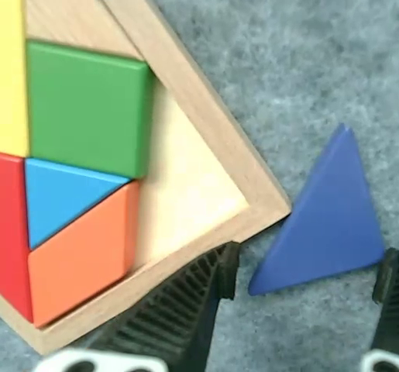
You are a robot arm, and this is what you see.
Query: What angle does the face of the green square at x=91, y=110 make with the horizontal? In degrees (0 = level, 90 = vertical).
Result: 1 degree
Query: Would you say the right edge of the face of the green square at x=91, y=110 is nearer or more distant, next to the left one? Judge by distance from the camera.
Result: nearer
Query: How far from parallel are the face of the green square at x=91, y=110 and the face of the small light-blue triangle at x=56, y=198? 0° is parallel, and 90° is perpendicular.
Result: 1 degree
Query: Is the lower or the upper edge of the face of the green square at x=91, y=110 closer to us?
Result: the upper edge
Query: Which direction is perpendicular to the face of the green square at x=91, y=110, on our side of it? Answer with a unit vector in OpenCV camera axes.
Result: (-0.24, 0.37, -0.90)
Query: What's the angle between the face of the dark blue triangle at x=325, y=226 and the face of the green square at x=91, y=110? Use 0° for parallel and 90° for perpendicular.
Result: 1 degree
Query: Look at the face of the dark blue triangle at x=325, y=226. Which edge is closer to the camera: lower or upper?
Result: the upper edge
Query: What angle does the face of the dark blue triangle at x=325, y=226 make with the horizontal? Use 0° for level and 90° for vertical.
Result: 2 degrees
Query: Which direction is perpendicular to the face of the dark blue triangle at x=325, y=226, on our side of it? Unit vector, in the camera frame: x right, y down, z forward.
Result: (-0.25, 0.35, -0.90)
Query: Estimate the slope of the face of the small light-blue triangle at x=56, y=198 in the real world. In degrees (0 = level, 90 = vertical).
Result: 1 degree
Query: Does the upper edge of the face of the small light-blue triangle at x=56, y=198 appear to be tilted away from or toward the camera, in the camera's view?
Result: toward the camera
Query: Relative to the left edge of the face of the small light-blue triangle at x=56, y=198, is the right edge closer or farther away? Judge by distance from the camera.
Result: closer
